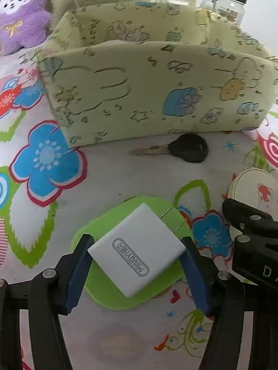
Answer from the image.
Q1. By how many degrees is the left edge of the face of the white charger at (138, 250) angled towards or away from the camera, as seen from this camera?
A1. towards the camera by 1 degree

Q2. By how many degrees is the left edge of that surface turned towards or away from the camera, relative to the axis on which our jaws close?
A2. away from the camera by 1 degree

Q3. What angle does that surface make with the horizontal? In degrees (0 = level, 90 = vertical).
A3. 1 degree

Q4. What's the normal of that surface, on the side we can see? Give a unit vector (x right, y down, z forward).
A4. x=0.02, y=-0.37, z=-0.93

